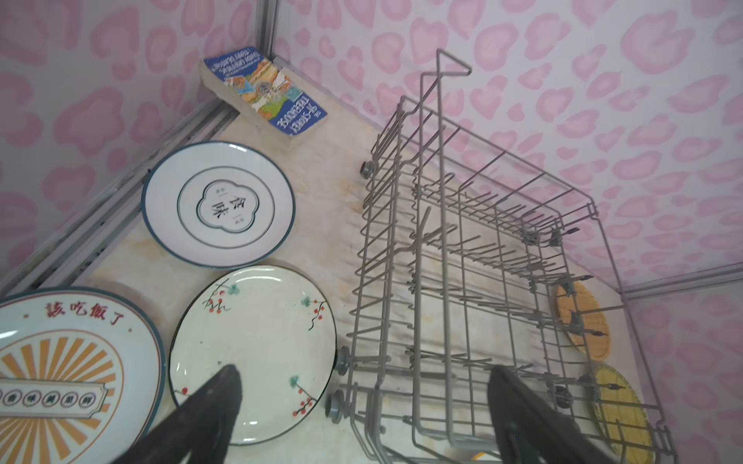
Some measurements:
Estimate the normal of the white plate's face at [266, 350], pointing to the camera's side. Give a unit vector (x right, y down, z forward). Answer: (0.43, -0.41, -0.80)
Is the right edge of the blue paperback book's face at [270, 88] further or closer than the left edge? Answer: Further
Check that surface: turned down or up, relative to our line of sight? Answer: Up
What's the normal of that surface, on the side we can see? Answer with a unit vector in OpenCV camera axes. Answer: (0.47, -0.46, -0.75)
